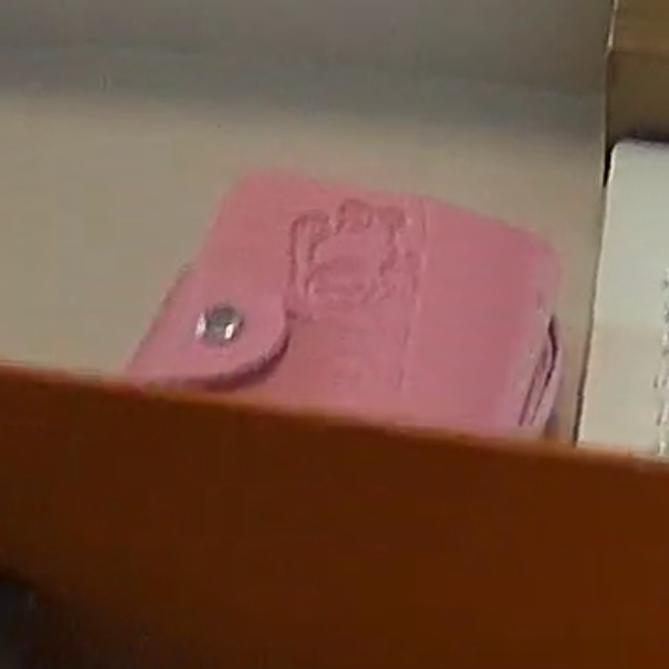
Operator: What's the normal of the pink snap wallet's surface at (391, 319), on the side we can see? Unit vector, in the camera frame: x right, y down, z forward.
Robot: [0.13, -0.62, -0.78]
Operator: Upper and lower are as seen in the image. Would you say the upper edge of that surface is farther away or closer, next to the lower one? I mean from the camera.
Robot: Farther away
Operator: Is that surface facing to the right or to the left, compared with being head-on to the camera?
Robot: Right
